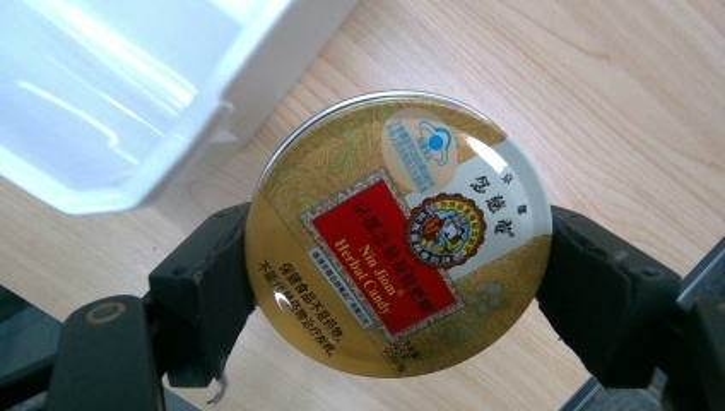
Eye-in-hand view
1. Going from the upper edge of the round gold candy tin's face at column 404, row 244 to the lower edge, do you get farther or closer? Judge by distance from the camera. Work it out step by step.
Normal (right, down, forward): x=0.03, y=0.29, z=-0.96
Result: farther
